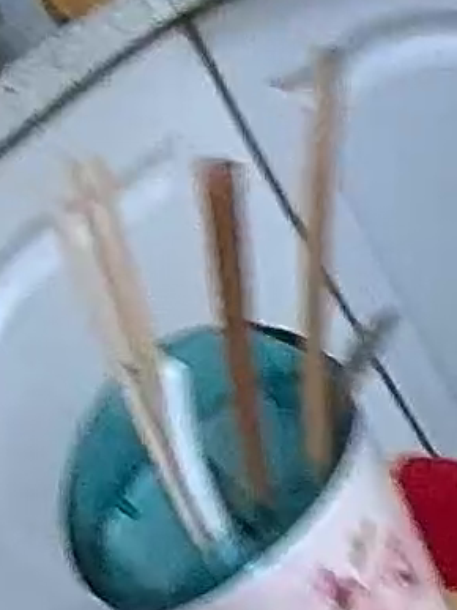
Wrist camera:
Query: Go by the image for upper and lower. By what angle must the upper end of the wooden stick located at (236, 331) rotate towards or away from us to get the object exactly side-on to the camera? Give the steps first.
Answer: Ends: upper (220, 157); lower (262, 504)
Axis, lower to upper (right, down, forward): x=-0.12, y=-0.86, z=-0.50
Result: turn it away from us by 33 degrees
